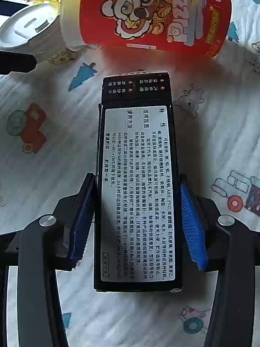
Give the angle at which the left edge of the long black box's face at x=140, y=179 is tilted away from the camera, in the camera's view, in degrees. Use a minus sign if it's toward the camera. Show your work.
Normal (right, down, forward): (-0.09, -0.26, -0.96)
Result: 3
